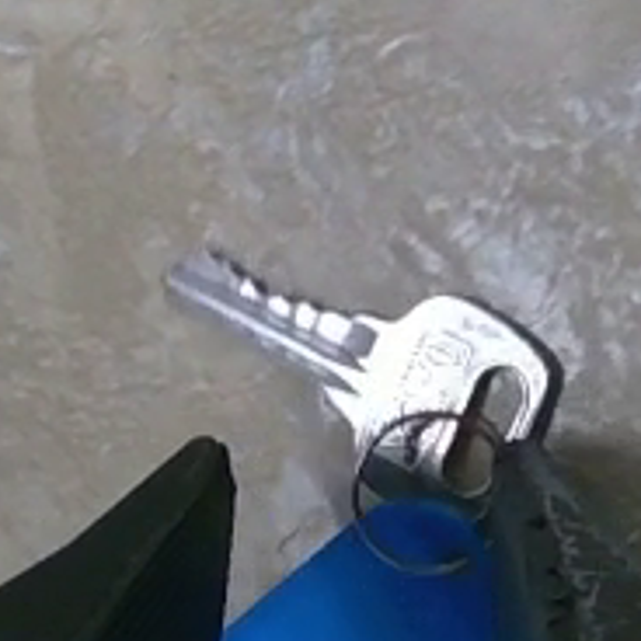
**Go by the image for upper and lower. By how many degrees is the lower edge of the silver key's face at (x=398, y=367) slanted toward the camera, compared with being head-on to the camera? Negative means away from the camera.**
-2

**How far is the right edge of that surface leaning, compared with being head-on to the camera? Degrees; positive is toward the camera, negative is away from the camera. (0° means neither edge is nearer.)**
28

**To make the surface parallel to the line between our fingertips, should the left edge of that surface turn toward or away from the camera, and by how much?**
Turn it toward the camera by 27 deg

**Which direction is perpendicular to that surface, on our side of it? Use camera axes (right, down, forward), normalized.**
(-0.52, 0.00, -0.85)

